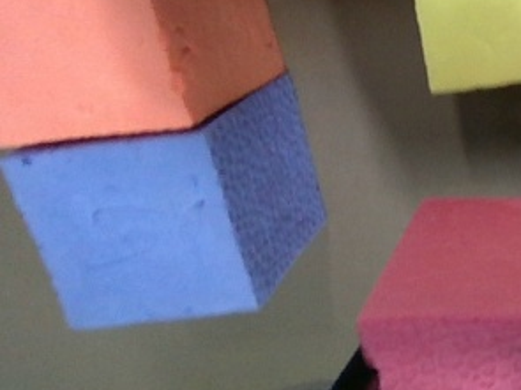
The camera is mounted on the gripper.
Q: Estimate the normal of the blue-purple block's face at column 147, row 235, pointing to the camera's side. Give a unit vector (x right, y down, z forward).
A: (-0.42, 0.42, -0.80)
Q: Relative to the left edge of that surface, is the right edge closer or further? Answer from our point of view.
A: closer
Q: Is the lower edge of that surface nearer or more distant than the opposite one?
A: more distant
